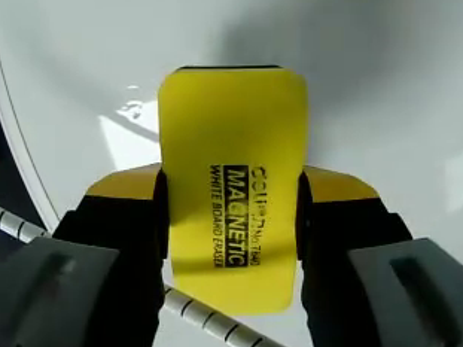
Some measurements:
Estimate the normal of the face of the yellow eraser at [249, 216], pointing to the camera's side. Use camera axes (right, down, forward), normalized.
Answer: (-0.01, 0.36, -0.93)
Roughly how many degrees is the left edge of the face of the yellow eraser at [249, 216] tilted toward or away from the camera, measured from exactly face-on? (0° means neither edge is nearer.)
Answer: 3° toward
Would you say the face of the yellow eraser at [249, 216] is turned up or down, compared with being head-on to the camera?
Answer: down
